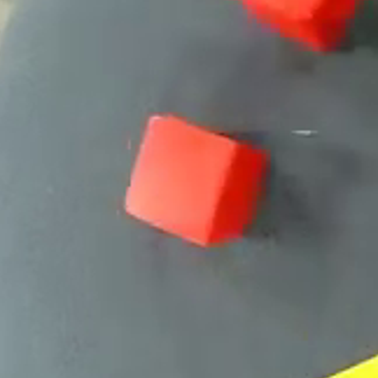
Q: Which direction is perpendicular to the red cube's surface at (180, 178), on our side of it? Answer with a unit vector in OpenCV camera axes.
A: [-0.47, -0.05, -0.88]
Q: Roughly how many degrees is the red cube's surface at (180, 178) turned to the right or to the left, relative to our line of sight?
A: 29 degrees to the left.
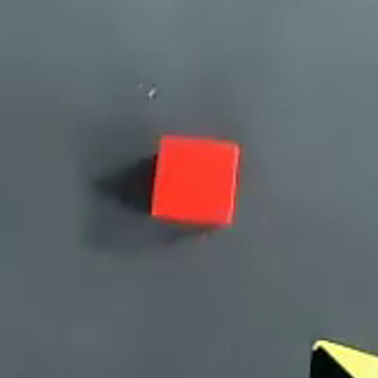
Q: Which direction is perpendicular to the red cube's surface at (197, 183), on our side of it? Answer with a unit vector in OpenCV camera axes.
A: [0.02, -0.13, -0.99]
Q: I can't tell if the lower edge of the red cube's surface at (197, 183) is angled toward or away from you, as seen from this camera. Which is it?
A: Toward me.
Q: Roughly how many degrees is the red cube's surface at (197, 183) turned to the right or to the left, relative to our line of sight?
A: 2 degrees to the right.
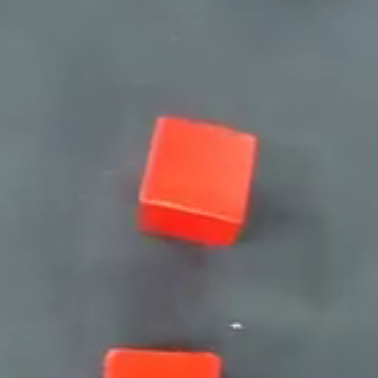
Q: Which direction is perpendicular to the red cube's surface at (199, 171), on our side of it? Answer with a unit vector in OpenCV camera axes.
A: [0.08, -0.36, -0.93]
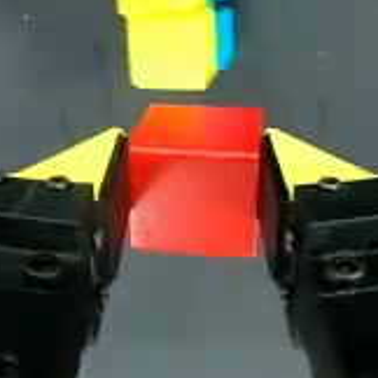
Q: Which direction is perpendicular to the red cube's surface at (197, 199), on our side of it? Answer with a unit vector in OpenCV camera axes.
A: [-0.13, 0.54, -0.83]
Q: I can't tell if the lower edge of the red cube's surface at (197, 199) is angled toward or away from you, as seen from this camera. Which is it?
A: Away from me.
